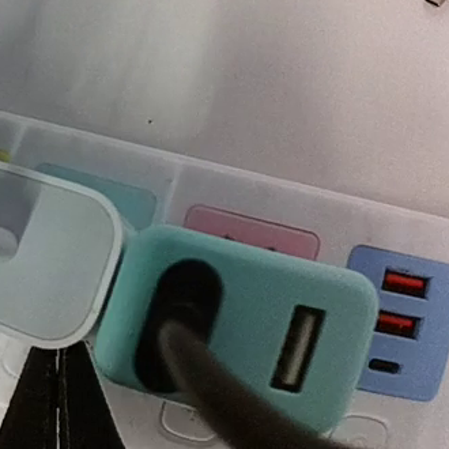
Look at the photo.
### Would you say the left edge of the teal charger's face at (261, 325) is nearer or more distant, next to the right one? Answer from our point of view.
Nearer

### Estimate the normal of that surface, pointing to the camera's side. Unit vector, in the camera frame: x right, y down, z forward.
(0.10, -0.11, -0.99)

